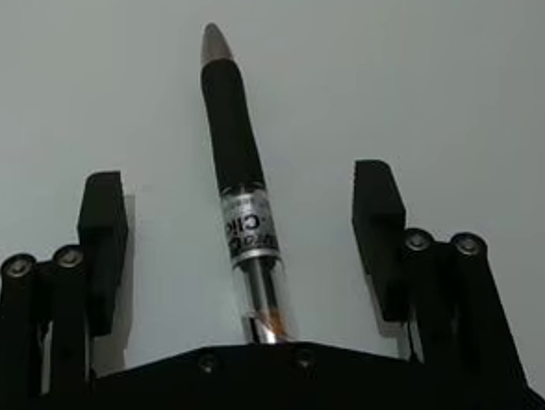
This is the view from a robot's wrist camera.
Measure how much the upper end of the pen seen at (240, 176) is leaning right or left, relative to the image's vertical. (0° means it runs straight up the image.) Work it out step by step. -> Ends: upper (209, 24); lower (274, 343)
Result: Left by 12 degrees.
